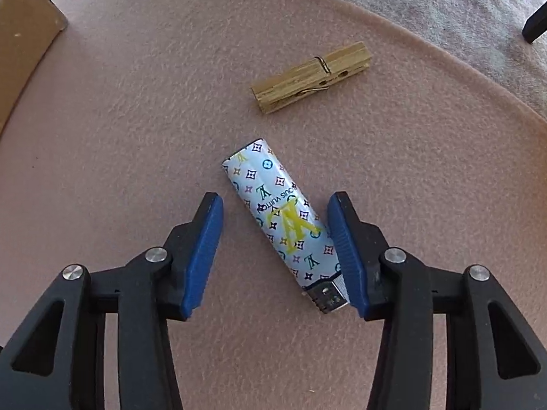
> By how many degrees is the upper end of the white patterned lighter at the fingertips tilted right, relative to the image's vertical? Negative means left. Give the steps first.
Ends: upper 243,147; lower 342,306
Result: -32
